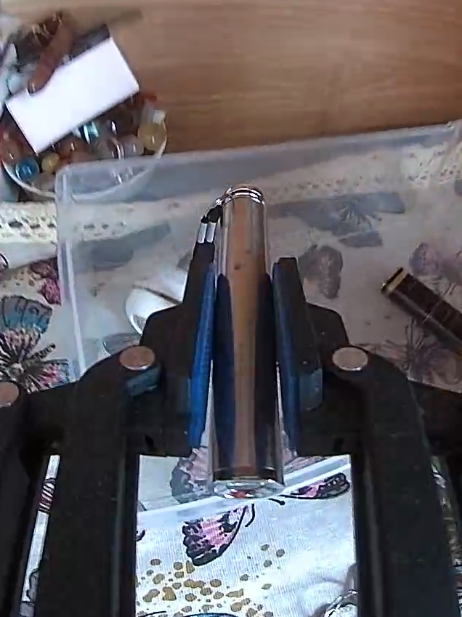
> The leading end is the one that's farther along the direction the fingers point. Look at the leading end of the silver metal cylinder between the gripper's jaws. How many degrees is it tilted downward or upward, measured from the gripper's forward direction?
up by 17°
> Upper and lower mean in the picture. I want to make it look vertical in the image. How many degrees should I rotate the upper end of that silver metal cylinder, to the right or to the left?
turn it right by 2°
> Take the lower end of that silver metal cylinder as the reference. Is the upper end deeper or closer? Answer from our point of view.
deeper
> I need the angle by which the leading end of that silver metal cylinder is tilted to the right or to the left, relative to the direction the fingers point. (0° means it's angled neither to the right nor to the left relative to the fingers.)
left by 1°
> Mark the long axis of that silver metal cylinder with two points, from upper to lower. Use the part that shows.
(x=239, y=186) and (x=247, y=496)
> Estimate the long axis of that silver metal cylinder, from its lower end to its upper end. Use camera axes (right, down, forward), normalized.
(0.00, -0.78, 0.62)
